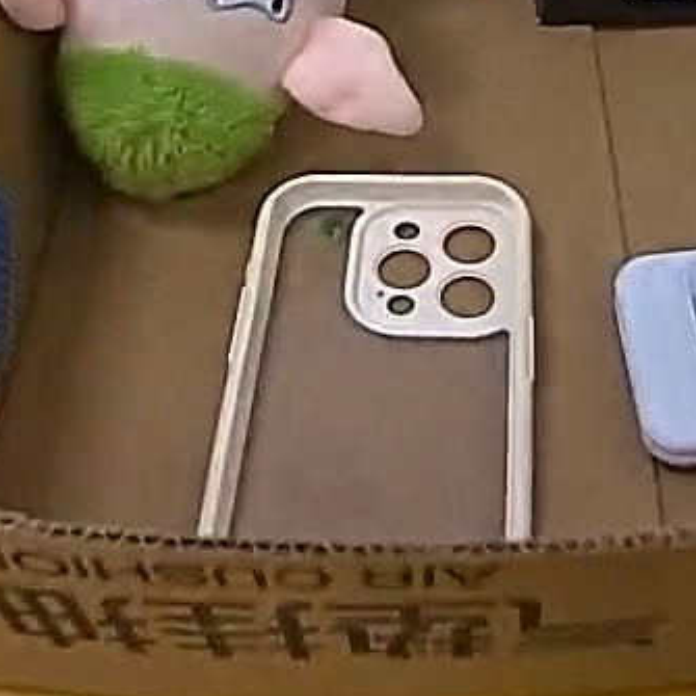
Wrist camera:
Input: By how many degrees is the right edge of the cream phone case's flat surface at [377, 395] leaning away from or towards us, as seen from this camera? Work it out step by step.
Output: Normal (right, down, forward): [-0.06, -0.58, -0.81]
Result: towards by 3°
